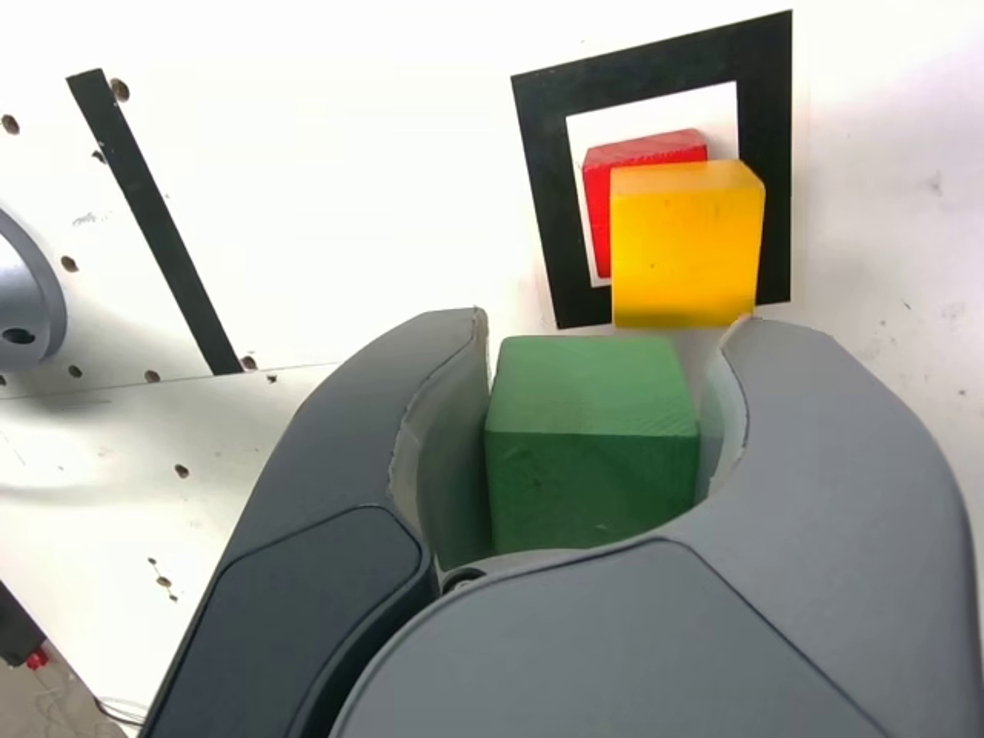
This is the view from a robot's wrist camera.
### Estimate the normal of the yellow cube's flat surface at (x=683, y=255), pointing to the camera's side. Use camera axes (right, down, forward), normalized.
x=-0.19, y=0.46, z=-0.87

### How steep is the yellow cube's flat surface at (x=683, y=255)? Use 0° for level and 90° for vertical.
1°

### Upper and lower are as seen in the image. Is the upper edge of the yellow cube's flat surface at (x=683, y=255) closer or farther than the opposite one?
Closer

